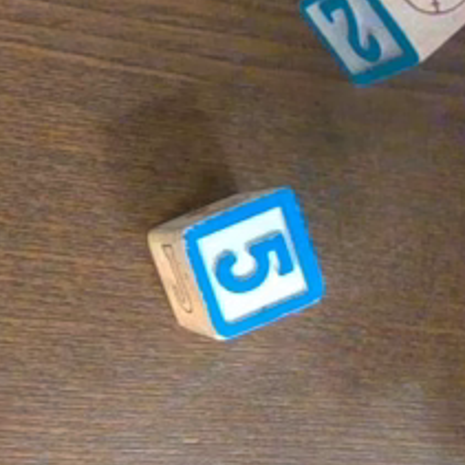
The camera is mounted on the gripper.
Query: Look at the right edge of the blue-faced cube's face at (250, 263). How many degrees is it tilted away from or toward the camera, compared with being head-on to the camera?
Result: away by 23°
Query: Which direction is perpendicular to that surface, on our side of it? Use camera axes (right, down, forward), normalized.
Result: [0.38, -0.01, -0.93]
